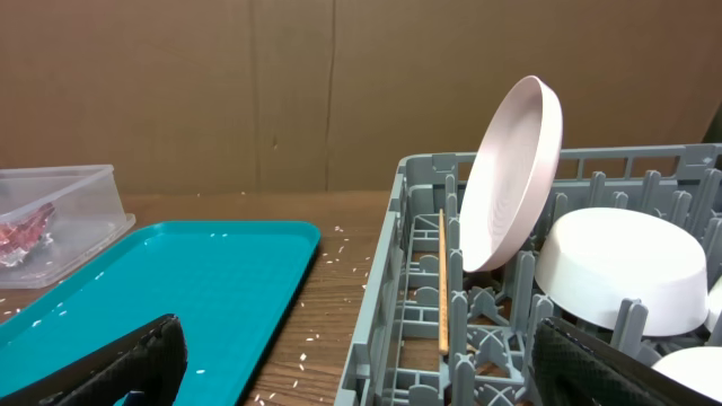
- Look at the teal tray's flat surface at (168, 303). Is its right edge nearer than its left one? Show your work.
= Normal (right, down, forward): [-0.10, -0.90, -0.43]
Result: Yep
